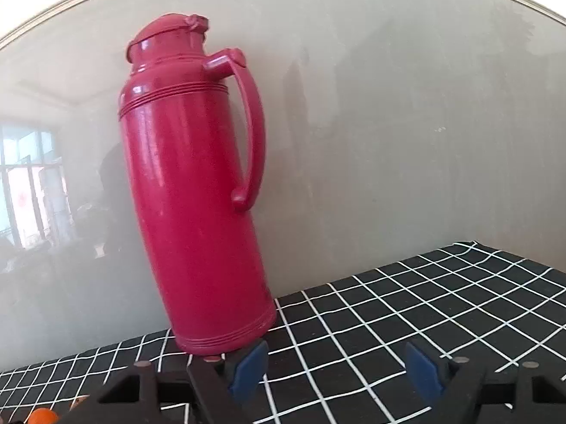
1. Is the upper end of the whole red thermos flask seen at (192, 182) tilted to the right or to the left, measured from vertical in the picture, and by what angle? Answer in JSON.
{"direction": "left", "degrees": 9}
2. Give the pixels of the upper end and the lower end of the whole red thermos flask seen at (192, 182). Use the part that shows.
(178, 12) and (233, 351)
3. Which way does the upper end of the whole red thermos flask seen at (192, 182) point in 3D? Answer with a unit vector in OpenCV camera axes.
[-0.17, -0.98, -0.11]
